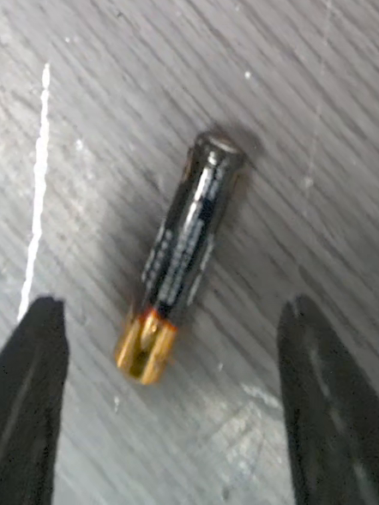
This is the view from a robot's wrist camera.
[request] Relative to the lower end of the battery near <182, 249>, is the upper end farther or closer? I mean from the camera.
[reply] Closer
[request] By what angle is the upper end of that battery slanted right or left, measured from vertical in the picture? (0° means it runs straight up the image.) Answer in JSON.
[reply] {"direction": "right", "degrees": 21}
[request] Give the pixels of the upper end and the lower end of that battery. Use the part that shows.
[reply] <226, 136> and <131, 378>
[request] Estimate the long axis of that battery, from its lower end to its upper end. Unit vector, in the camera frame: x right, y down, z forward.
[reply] [0.39, -0.87, -0.31]
